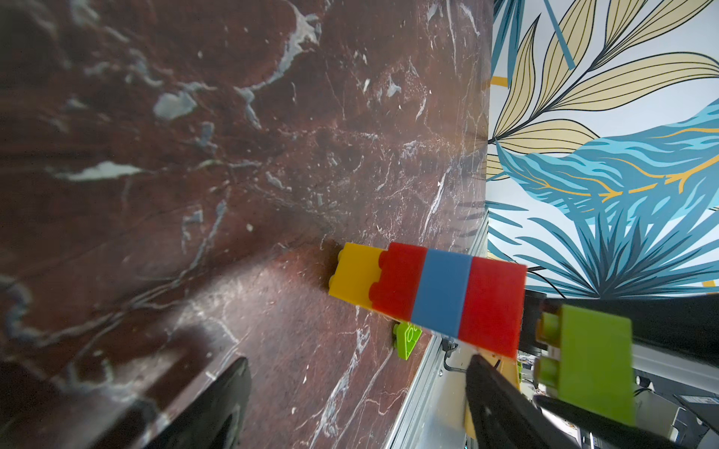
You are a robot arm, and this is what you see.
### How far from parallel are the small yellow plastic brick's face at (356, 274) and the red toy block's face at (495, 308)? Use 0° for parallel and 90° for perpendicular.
17 degrees

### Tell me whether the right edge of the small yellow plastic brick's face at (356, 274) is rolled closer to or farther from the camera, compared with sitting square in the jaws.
closer

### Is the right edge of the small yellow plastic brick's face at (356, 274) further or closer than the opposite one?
closer

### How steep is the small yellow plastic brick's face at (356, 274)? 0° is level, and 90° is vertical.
78 degrees

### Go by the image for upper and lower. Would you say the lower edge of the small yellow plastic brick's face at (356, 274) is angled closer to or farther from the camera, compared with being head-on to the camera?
closer

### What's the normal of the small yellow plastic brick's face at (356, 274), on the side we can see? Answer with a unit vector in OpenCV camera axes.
(-0.65, -0.36, -0.67)

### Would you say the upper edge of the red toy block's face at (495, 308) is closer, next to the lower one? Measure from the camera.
no

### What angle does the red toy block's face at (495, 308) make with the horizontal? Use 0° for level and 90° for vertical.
86 degrees

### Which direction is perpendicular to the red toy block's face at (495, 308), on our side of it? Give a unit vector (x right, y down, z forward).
(-0.41, -0.42, -0.81)

